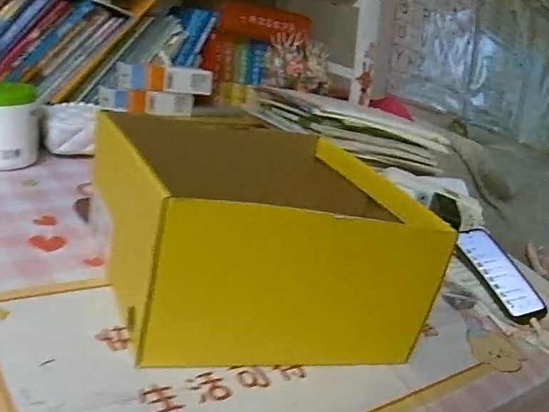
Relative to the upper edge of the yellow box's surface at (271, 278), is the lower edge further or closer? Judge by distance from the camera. Further.
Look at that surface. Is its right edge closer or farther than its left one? Farther.
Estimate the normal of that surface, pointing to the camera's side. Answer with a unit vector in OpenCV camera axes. x=0.42, y=0.41, z=-0.81
